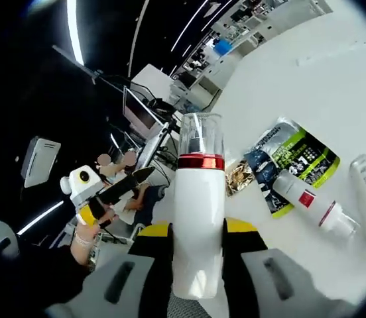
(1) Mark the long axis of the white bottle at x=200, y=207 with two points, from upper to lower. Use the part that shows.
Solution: x=205, y=113 and x=193, y=299
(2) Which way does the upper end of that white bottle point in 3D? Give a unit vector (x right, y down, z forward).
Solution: [0.09, -0.97, 0.23]
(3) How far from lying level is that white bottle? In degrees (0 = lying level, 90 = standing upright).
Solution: 21 deg
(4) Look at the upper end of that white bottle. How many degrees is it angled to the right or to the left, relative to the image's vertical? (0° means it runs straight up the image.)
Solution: To the right by 4 deg
